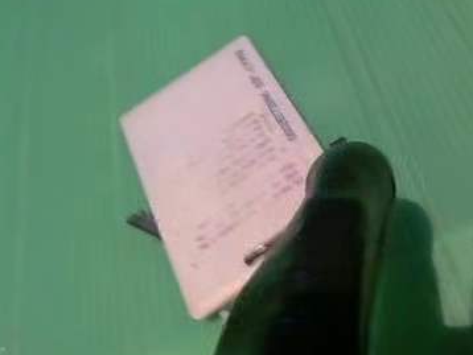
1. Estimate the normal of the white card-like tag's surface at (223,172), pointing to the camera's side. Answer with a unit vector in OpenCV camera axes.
[-0.51, -0.40, -0.76]
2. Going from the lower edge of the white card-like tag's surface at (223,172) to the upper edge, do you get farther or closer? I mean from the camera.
farther
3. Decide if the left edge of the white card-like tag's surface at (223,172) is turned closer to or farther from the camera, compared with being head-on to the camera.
farther
